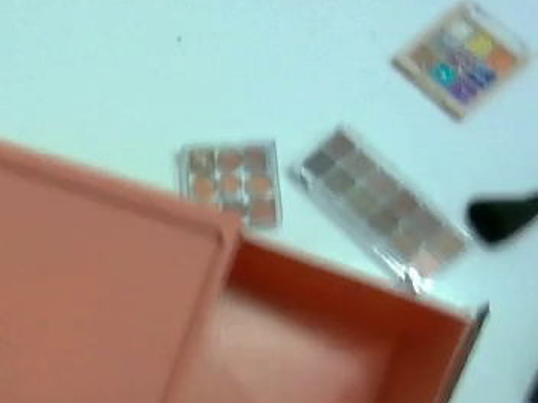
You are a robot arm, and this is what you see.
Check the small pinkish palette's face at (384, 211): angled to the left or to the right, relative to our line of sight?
to the right

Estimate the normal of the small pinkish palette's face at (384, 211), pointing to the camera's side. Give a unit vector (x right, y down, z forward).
(0.19, -0.41, -0.89)

